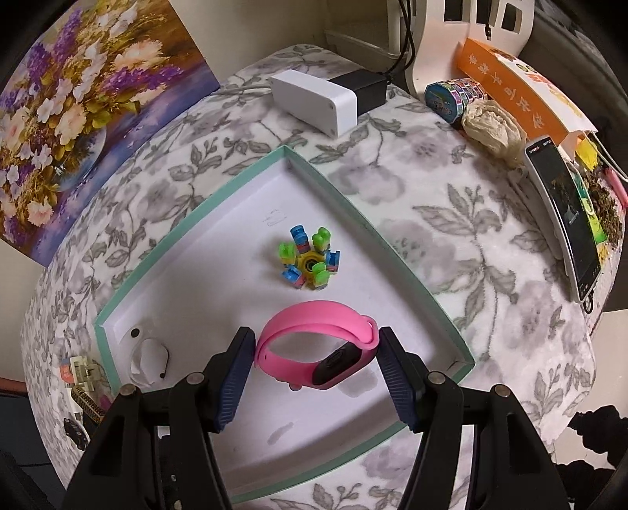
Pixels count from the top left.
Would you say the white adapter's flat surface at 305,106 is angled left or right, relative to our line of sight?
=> Left
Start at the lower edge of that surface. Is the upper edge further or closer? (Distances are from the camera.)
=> Closer
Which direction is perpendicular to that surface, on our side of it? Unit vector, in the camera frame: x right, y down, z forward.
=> x=-0.76, y=0.62, z=-0.21
